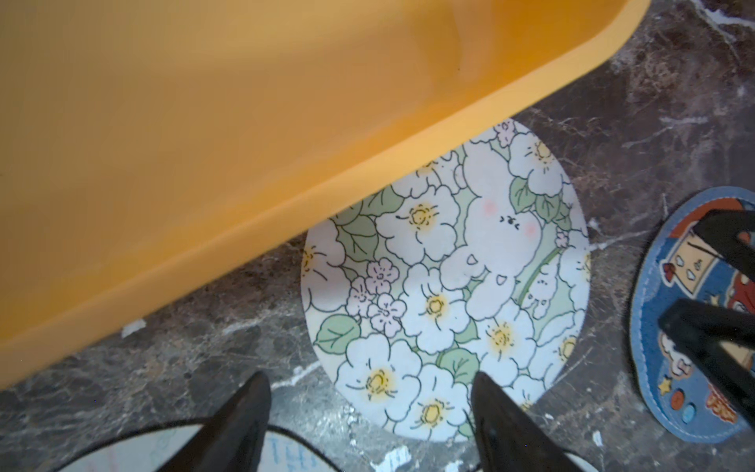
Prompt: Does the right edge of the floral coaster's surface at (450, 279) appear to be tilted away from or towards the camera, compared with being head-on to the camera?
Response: away

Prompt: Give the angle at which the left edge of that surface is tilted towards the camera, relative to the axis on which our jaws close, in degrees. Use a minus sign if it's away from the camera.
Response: 12

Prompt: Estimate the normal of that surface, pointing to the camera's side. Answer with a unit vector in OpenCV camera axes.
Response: x=0.24, y=0.04, z=-0.97

